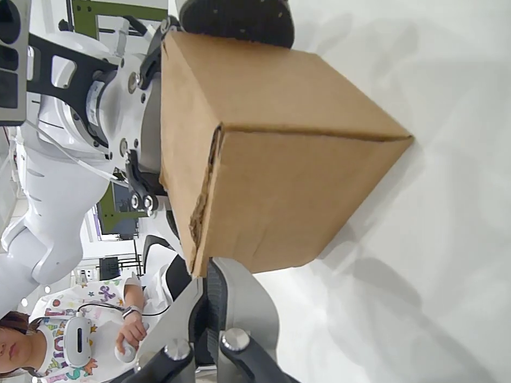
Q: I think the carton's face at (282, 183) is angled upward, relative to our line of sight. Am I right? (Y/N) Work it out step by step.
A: Normal (right, down, forward): [0.40, 0.63, -0.67]
Result: N
